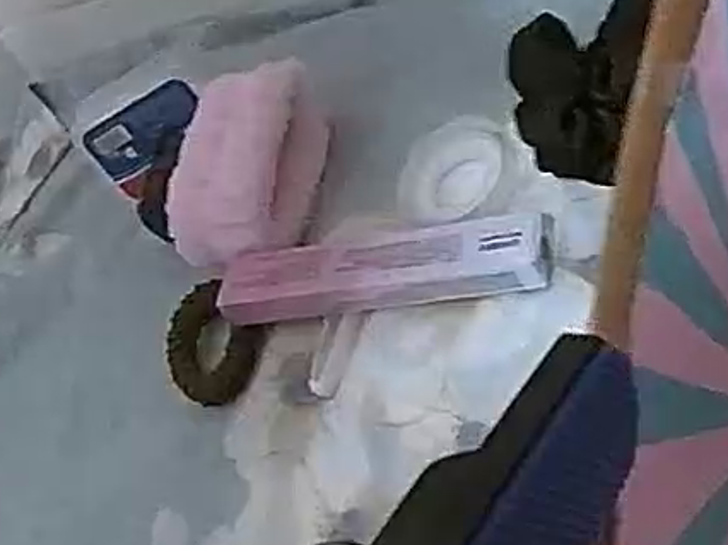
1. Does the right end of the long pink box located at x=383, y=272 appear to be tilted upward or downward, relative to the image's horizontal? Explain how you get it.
Ends: right x=551, y=247; left x=216, y=295
Result: up
